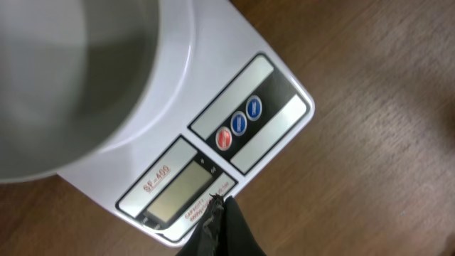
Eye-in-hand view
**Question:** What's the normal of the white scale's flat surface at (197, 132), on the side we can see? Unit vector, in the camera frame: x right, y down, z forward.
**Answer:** x=0.17, y=0.26, z=-0.95

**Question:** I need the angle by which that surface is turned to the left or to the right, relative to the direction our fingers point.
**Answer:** Right by 10 degrees

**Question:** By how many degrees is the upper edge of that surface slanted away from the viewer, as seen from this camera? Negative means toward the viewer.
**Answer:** -16

